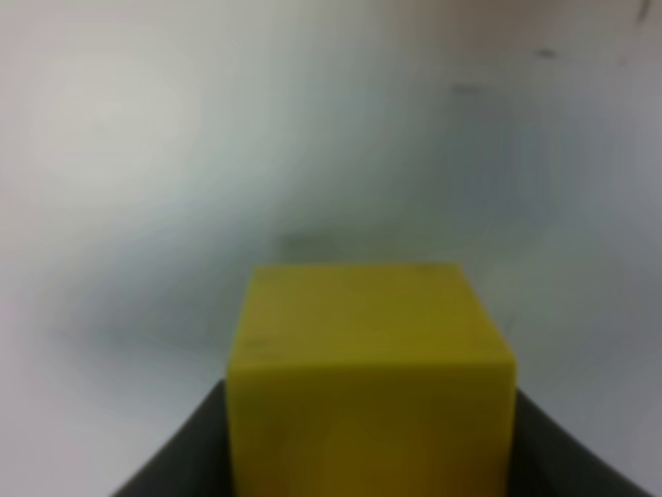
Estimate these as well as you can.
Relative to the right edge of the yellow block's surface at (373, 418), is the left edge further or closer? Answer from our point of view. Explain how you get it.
Normal (right, down, forward): x=0.12, y=0.28, z=-0.95
Result: Closer.

